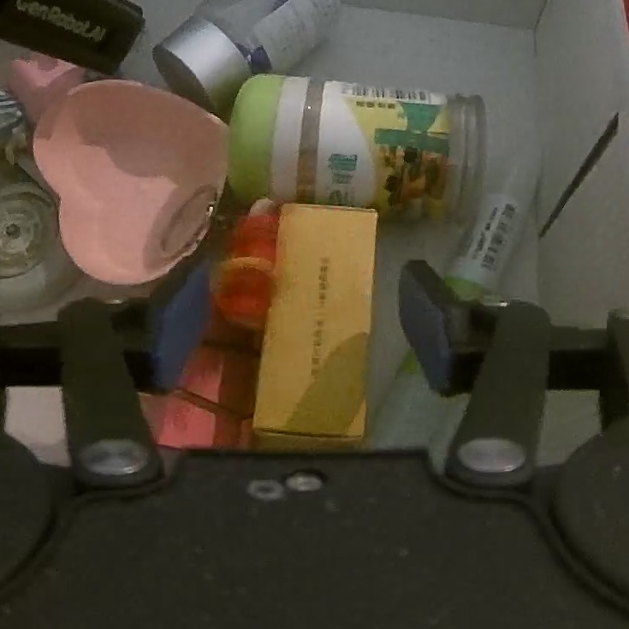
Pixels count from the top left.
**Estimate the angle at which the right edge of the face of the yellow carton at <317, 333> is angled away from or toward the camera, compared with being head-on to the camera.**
0 degrees

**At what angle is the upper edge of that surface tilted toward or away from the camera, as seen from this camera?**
14 degrees away from the camera

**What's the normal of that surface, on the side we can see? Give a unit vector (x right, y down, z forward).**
x=0.00, y=-0.26, z=-0.96

